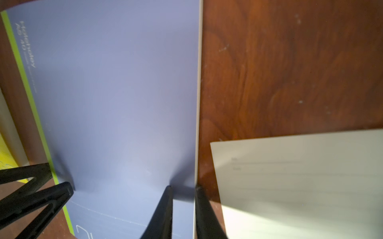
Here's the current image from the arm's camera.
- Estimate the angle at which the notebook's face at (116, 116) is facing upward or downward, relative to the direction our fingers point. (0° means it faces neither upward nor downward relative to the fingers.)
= Upward by 10°.
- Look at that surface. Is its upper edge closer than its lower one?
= Yes.
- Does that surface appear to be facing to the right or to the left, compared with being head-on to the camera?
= To the left.
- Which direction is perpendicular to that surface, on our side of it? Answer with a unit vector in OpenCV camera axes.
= [-0.25, 0.28, -0.93]
